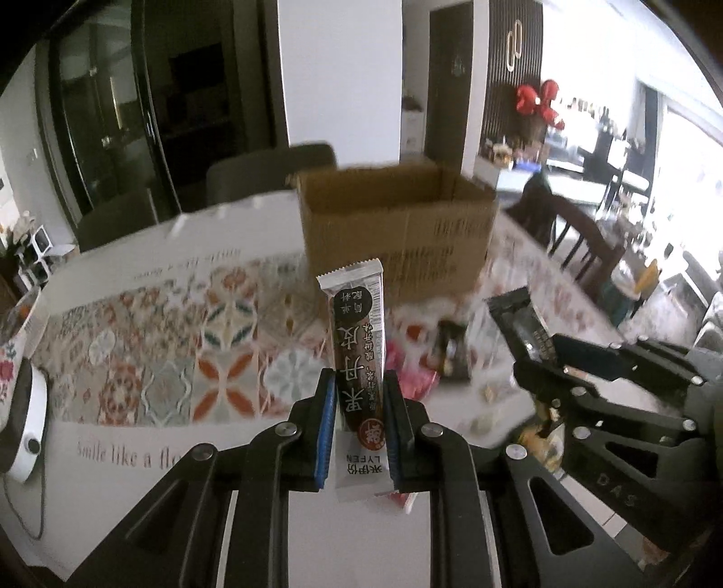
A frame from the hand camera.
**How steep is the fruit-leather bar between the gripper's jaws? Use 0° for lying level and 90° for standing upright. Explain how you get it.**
Ends: upper <352, 260>; lower <366, 498>
Axis, lower to upper (right, down, forward): [-0.06, -0.95, 0.31]
Up: [-0.01, -0.72, -0.70]
Result: 28 deg

